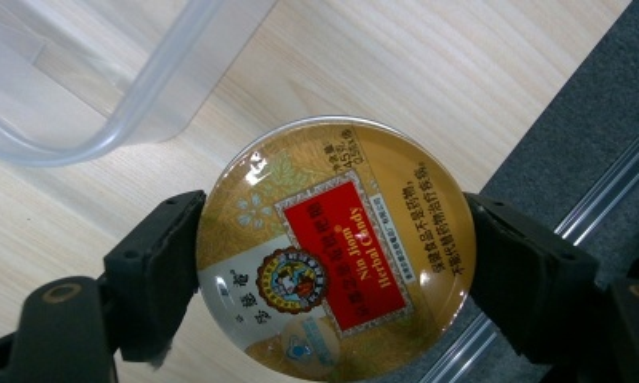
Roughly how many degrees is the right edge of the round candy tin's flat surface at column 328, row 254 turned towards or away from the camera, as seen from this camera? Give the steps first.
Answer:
Normal (right, down, forward): x=0.04, y=0.20, z=-0.98
Result: 4° away
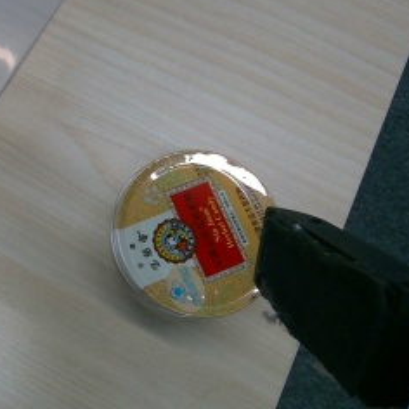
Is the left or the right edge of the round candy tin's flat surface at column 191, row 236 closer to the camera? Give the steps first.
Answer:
Normal (right, down, forward): x=0.36, y=-0.19, z=-0.91
Result: left
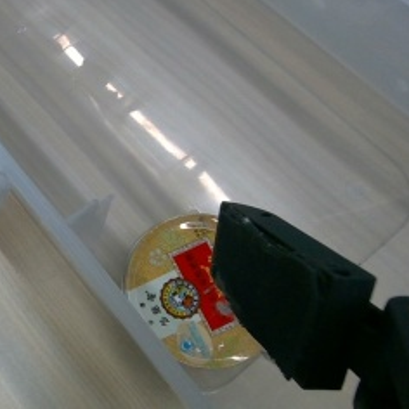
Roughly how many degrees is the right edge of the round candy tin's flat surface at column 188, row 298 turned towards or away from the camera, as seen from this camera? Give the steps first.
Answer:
Normal (right, down, forward): x=0.29, y=-0.29, z=-0.91
Result: 15° away
